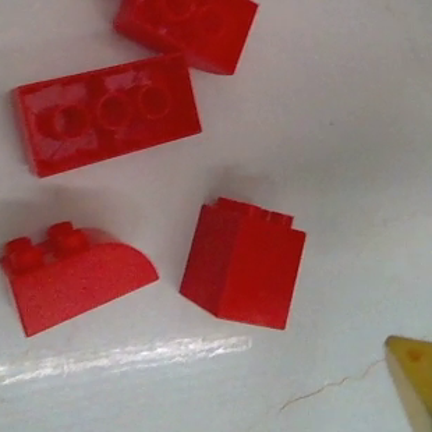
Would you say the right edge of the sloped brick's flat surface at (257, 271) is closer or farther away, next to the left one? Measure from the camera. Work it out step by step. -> Normal (right, down, forward): (0.47, 0.15, -0.87)
Result: Farther away.
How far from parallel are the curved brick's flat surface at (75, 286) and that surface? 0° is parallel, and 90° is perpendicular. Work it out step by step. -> Normal (right, down, forward): (0.49, 0.15, -0.86)
Other normal: (0.47, 0.15, -0.87)
Result: 2°.
